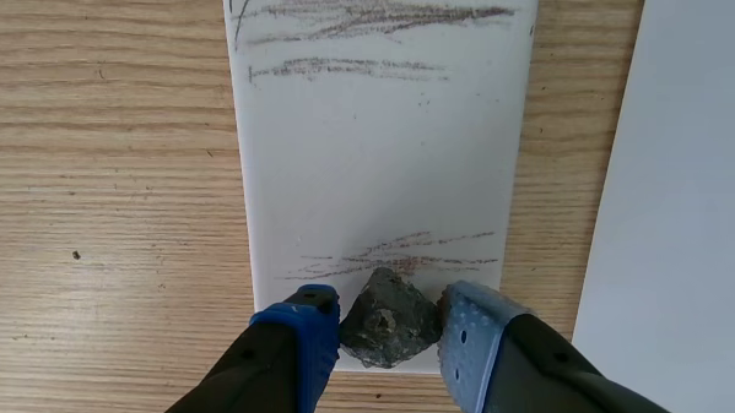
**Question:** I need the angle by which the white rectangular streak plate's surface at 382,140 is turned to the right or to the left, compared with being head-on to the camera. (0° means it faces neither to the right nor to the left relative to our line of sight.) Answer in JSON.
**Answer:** {"direction": "left", "degrees": 1}

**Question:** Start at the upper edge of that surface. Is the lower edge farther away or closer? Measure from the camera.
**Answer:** farther away

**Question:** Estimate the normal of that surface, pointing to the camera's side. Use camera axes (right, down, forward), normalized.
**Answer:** [-0.04, 0.27, -0.96]

